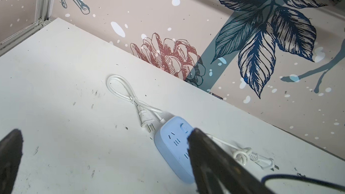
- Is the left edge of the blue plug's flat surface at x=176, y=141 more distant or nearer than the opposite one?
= nearer
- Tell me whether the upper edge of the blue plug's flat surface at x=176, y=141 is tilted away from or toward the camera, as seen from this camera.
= away
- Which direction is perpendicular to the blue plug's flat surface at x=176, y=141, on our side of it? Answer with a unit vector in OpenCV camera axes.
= (0.51, -0.62, -0.59)
